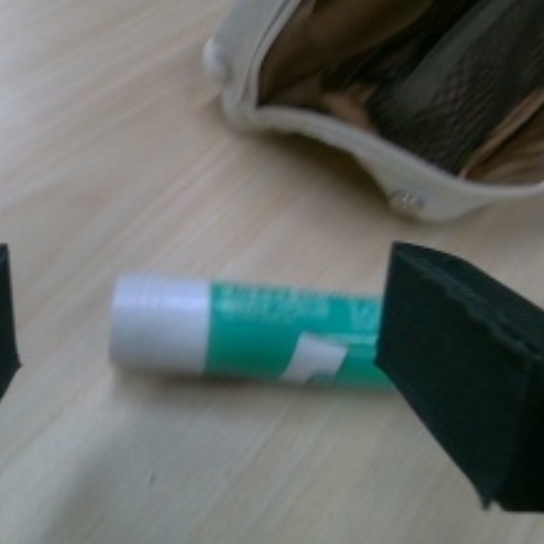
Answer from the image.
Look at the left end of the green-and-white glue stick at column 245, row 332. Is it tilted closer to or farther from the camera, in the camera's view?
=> closer
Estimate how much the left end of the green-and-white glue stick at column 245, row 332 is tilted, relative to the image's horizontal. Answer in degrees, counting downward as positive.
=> -5
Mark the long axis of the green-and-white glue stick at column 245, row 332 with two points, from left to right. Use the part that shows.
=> column 111, row 321 and column 391, row 345
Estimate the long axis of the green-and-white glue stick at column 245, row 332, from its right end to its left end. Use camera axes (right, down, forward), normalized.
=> x=-0.98, y=-0.08, z=-0.21
